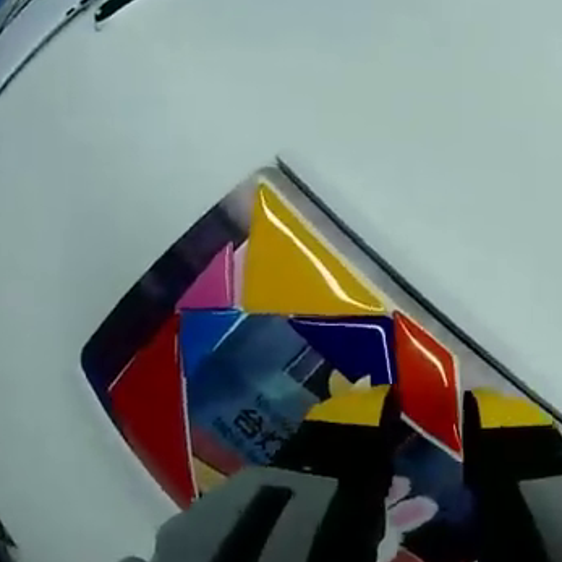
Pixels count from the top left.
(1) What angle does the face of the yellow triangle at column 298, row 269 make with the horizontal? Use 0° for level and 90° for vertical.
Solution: 12°
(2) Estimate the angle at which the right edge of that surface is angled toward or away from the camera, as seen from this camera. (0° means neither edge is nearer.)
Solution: 0°
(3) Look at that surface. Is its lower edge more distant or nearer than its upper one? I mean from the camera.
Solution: nearer
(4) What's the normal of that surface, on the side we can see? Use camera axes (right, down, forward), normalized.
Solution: [-0.06, -0.38, -0.92]
